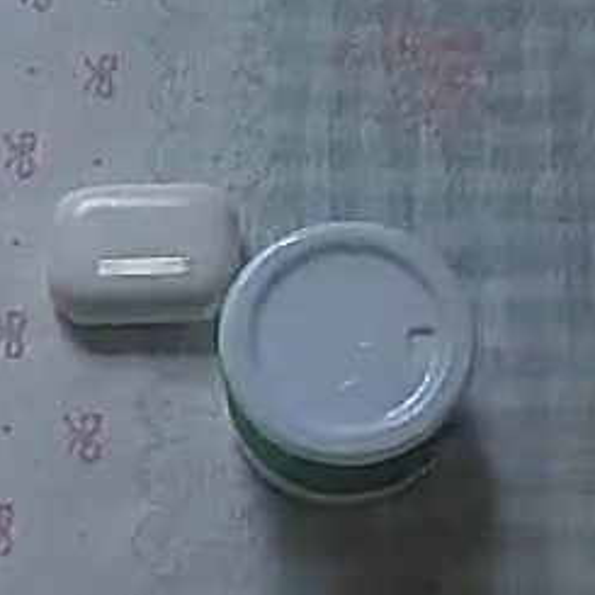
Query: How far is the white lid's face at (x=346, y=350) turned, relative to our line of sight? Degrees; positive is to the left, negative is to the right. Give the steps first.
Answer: Normal (right, down, forward): (0.00, -0.37, -0.93)
Result: -2
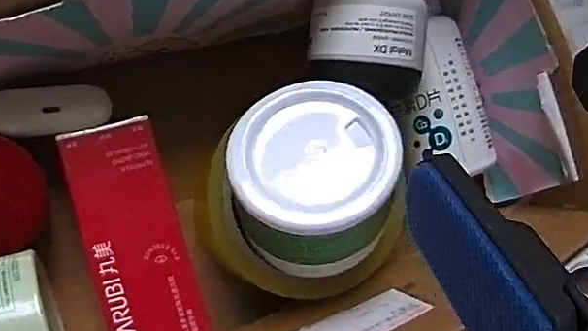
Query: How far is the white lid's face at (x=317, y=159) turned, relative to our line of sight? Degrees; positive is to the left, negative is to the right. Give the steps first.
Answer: Normal (right, down, forward): (0.00, -0.50, -0.87)
Result: -2
